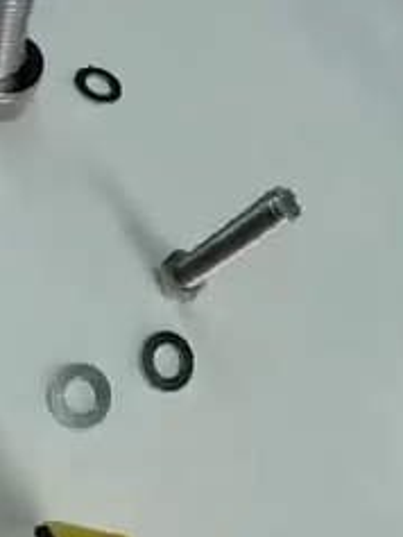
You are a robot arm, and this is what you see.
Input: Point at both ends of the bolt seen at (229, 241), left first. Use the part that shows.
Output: (162, 288) and (294, 193)
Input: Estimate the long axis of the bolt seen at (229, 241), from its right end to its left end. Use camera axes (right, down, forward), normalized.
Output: x=-0.51, y=0.32, z=0.80
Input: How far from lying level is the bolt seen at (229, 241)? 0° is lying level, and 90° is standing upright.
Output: 89°
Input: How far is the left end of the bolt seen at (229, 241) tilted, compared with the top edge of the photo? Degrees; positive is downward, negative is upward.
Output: 36
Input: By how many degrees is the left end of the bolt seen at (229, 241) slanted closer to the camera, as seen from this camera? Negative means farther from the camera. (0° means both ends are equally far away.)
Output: -50
